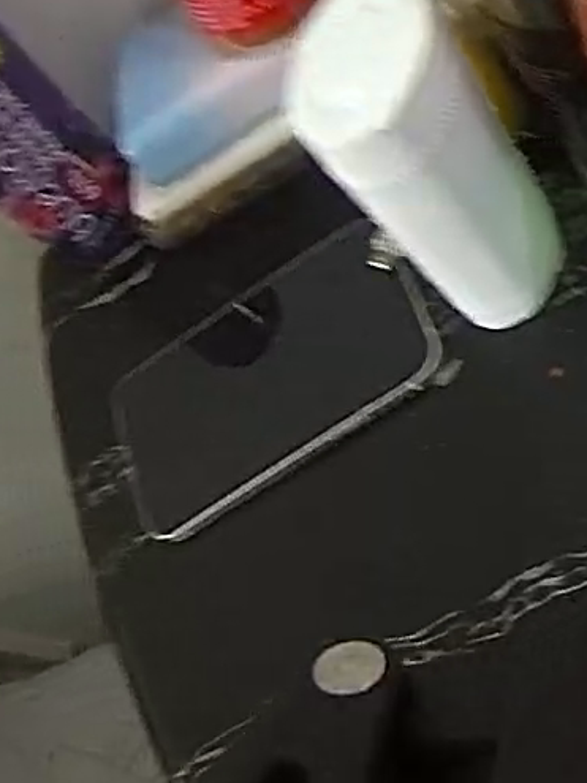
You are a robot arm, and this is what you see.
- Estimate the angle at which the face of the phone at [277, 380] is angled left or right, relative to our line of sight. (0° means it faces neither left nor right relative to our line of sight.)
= left by 34 degrees
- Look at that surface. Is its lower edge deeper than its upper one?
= no
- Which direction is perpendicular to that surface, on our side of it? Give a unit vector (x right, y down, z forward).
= [-0.52, -0.28, -0.81]
